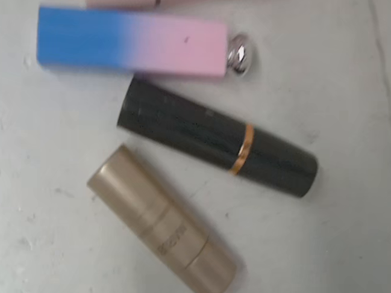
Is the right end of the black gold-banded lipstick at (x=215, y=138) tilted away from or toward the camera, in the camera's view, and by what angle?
15 deg away from the camera
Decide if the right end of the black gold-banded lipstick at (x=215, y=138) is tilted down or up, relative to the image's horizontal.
down
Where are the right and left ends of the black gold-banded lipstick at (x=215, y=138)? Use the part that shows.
(x=314, y=180) and (x=124, y=99)
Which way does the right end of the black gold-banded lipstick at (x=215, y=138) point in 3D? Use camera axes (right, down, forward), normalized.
x=0.91, y=0.36, z=0.20
